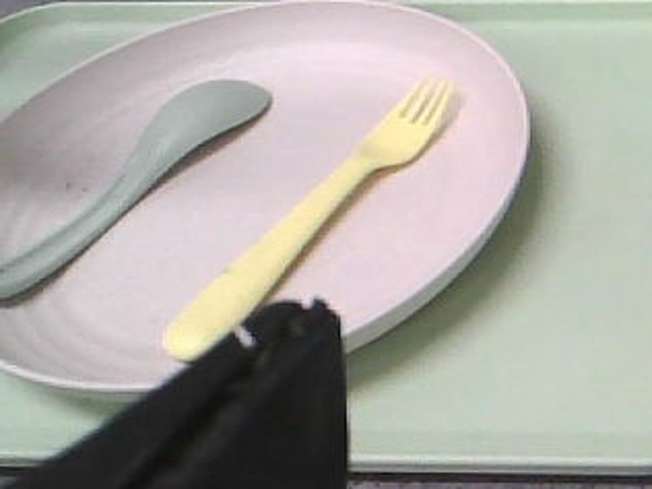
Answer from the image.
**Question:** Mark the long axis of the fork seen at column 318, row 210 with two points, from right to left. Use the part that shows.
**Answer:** column 450, row 83 and column 170, row 353

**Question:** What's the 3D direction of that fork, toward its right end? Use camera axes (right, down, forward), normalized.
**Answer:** [0.62, -0.65, 0.44]

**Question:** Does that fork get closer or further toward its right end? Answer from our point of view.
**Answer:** further

